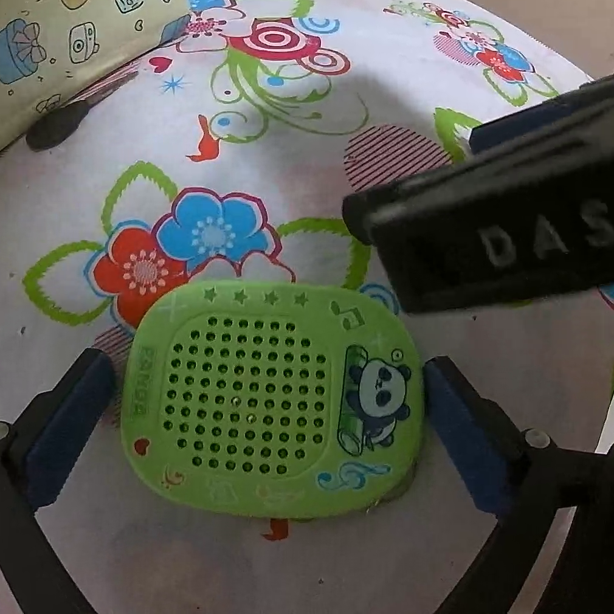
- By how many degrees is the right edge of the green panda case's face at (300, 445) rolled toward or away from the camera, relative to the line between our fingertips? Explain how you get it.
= Normal (right, down, forward): x=0.09, y=-0.33, z=-0.94
Line between the fingertips: x=0.99, y=0.00, z=0.13
Result: Toward by 2°
